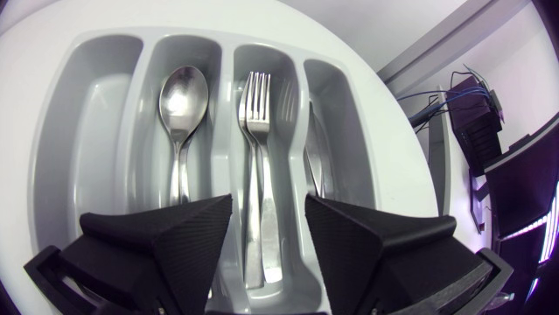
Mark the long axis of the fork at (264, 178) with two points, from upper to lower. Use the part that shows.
(256, 73) and (275, 282)

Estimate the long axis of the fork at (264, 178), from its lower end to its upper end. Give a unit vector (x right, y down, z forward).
(-0.10, -0.97, 0.20)

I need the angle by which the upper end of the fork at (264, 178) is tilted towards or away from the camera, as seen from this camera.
8 degrees away from the camera

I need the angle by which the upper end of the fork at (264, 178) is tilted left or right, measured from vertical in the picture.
5 degrees left

